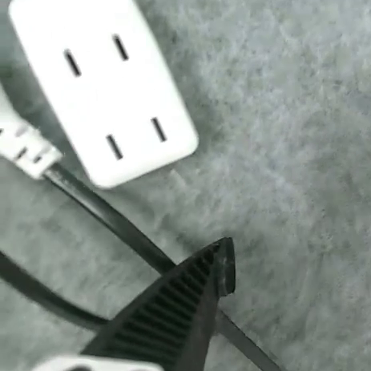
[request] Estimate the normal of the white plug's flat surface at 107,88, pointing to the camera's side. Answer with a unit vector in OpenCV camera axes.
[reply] [0.04, 0.12, -0.99]
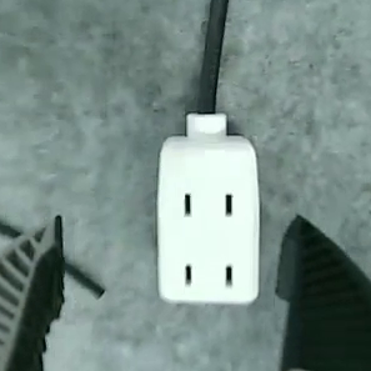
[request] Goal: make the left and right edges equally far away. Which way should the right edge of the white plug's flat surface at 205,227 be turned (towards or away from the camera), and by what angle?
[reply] turn it away from the camera by 2°
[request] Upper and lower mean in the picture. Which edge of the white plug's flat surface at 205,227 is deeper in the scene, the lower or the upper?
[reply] lower
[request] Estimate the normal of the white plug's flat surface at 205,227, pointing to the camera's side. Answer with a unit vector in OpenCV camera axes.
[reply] [-0.06, 0.25, -0.97]
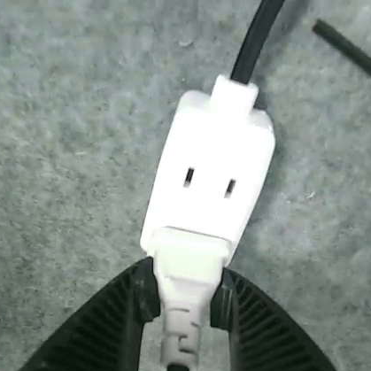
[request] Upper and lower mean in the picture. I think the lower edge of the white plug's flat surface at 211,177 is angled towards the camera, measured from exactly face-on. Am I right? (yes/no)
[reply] no
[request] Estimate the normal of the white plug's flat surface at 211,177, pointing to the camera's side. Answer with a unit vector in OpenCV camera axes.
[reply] [-0.16, 0.38, -0.91]
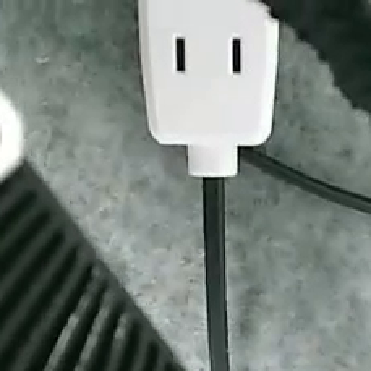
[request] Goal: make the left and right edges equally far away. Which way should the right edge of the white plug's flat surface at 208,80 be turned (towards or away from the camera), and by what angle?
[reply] turn it away from the camera by 3°
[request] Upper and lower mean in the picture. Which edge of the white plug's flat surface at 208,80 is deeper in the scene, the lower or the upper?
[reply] lower
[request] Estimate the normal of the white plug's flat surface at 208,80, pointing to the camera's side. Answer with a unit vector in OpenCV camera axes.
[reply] [-0.09, 0.30, -0.95]
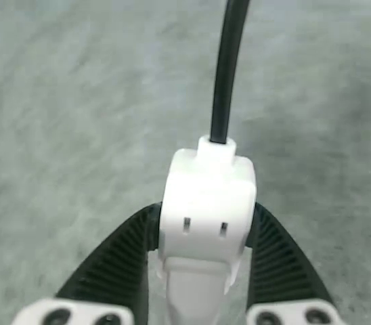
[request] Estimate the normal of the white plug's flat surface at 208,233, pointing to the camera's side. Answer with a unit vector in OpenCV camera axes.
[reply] [-0.01, 0.14, -0.99]
